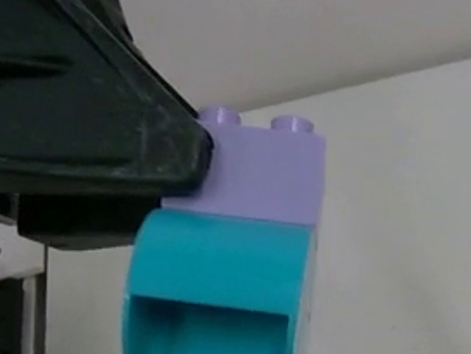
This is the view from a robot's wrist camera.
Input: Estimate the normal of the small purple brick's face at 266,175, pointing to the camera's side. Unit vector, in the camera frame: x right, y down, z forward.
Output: [-0.08, -0.48, -0.87]
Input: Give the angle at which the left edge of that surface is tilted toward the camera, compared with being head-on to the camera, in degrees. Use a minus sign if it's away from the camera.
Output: -3
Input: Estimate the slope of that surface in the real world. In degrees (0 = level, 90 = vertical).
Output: 27 degrees
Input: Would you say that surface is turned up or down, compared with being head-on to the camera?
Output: up
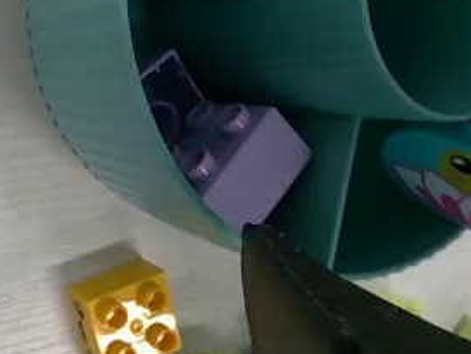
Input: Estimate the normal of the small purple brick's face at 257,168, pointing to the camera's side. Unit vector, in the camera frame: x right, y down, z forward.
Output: [0.58, 0.12, -0.80]
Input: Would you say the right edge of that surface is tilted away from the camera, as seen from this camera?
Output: yep
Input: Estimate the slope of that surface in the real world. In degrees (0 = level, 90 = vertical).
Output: 2 degrees
